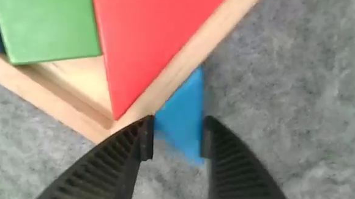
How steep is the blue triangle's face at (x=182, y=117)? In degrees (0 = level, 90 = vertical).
3 degrees
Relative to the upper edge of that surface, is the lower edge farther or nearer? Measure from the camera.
Farther
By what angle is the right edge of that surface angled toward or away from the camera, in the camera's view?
3 degrees away from the camera
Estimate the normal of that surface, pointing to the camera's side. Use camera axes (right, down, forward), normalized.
[0.03, 0.40, -0.92]
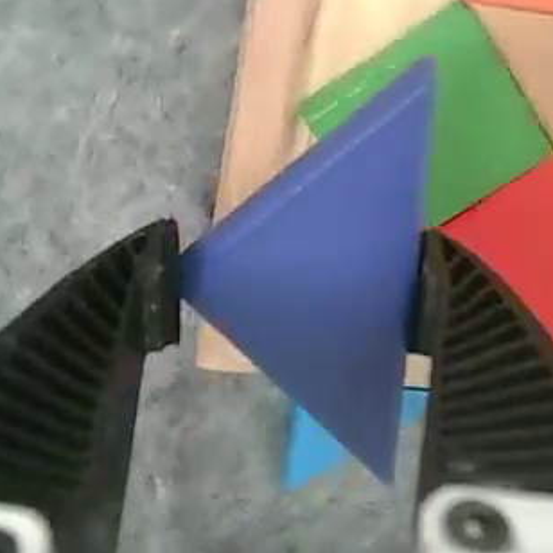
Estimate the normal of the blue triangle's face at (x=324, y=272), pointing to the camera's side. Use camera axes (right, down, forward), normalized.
[0.19, 0.38, -0.91]
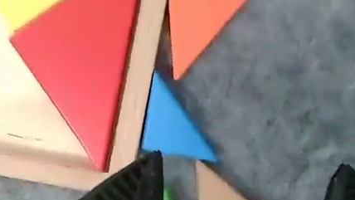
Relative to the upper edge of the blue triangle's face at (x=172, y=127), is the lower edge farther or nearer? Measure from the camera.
Farther
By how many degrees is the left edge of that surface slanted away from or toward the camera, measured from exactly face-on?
2 degrees away from the camera
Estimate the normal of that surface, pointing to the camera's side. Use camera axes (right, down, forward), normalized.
[-0.02, 0.11, -0.99]
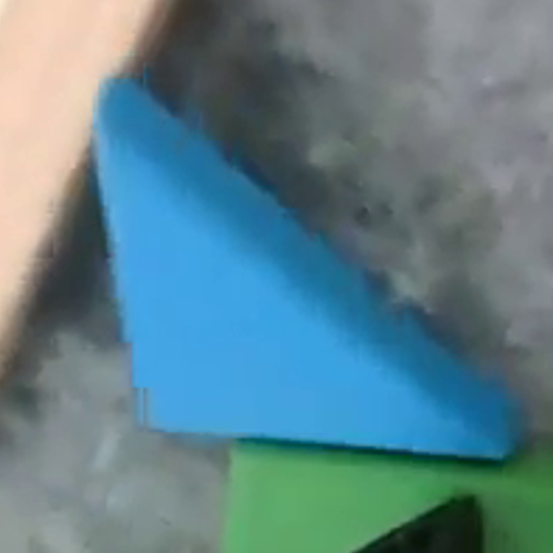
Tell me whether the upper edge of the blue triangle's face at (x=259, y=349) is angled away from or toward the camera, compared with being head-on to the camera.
Toward the camera
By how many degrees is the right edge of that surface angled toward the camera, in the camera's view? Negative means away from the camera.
14
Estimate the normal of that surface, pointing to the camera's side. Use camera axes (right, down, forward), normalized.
[-0.20, 0.46, -0.86]
